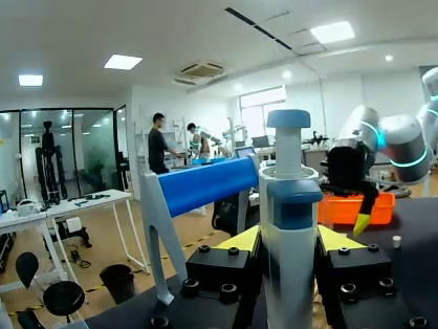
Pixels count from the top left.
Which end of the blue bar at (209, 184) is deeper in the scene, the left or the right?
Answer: right
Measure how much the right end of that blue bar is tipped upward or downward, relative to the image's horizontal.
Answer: up by 17 deg
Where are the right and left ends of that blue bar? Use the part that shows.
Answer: (255, 170) and (164, 197)
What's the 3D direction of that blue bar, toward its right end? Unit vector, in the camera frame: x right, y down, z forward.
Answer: [0.67, -0.15, 0.72]
